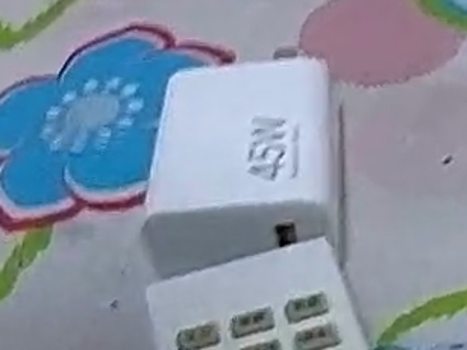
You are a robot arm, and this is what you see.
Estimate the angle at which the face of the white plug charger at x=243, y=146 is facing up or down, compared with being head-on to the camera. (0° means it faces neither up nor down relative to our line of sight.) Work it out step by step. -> Normal (right, down, forward): (-0.19, -0.72, -0.67)
Result: up by 49°
